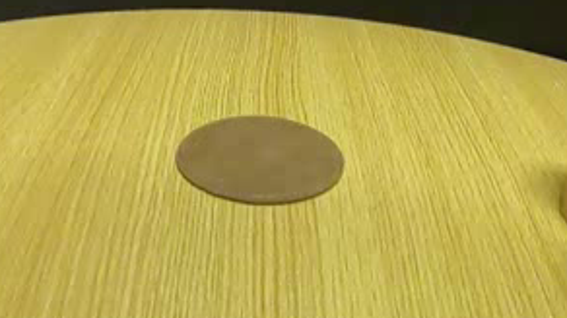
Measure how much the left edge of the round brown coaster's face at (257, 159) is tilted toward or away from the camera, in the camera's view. 6° toward.
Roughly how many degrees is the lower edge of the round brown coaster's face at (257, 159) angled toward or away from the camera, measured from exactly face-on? 56° toward.
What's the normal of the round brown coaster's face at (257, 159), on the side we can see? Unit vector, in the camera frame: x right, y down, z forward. x=0.09, y=-0.82, z=-0.56
